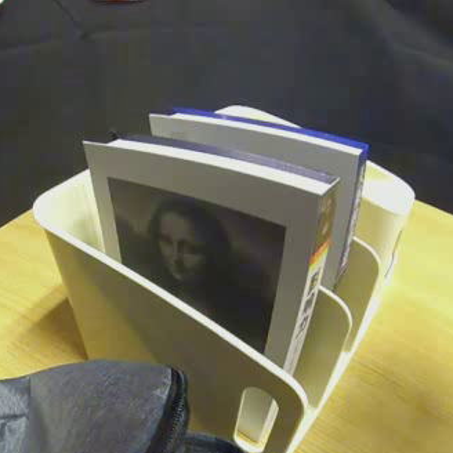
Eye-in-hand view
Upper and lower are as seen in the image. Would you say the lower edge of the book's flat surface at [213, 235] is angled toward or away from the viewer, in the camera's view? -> Away from the viewer
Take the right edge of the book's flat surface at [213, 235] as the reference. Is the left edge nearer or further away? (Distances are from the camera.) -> Further away
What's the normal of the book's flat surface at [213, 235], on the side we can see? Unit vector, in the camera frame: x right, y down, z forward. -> (-0.56, 0.37, -0.74)
